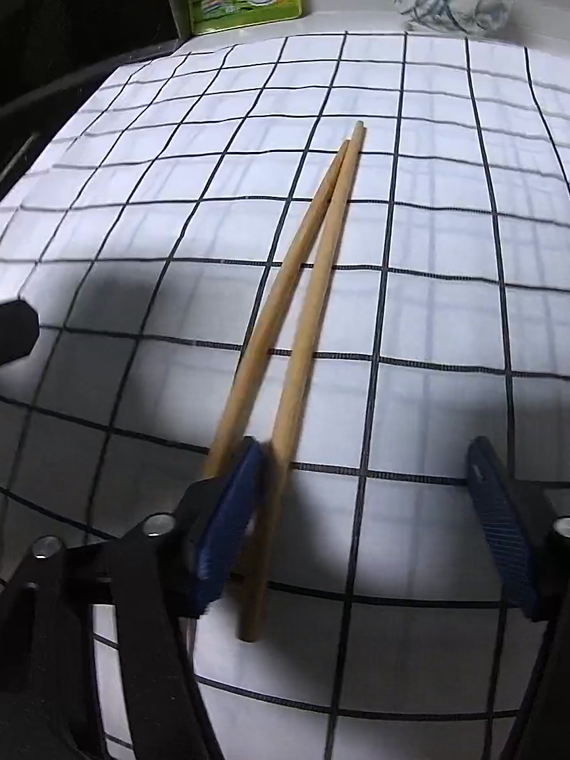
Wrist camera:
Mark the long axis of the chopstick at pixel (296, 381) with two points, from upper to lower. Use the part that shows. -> (362, 122) and (249, 641)
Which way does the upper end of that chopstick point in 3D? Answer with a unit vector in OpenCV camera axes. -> [0.21, -0.91, 0.35]
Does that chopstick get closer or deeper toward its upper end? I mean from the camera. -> deeper
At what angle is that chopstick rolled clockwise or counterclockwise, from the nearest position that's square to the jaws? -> CW by 10 deg
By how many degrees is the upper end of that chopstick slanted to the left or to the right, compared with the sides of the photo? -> right by 12 deg
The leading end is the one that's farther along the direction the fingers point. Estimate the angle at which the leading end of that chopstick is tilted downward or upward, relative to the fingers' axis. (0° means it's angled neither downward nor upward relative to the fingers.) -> up by 49 deg
